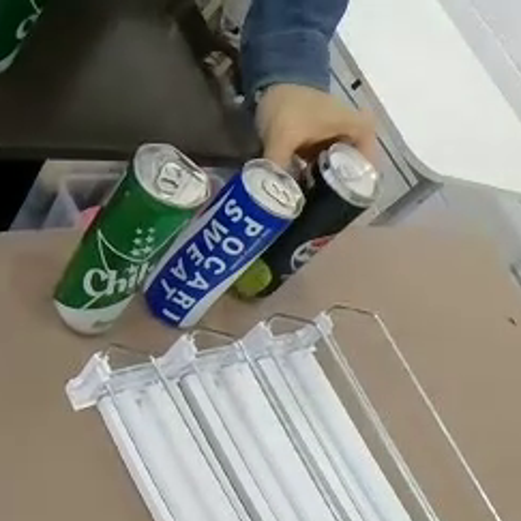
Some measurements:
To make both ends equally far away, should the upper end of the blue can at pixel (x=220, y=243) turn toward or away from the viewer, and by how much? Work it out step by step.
Ends: upper (x=286, y=172); lower (x=157, y=317)
Axis, lower to upper (right, down, forward): [0.59, -0.61, -0.53]
Result: turn it away from the viewer by 34°
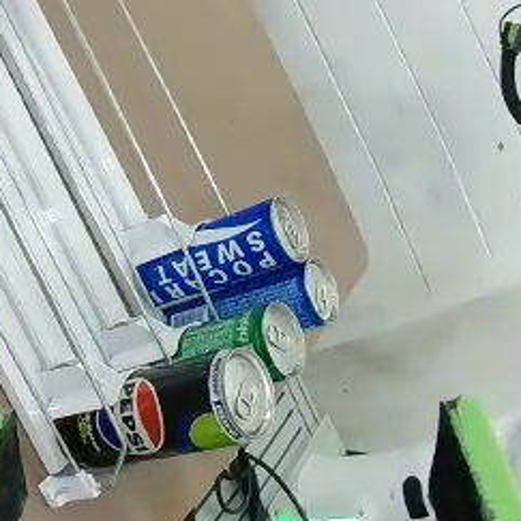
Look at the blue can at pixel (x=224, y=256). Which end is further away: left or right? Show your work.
Ends: right (x=304, y=223); left (x=144, y=289)
Axis, left to right (right, down, forward): [0.83, -0.33, -0.45]
Result: left
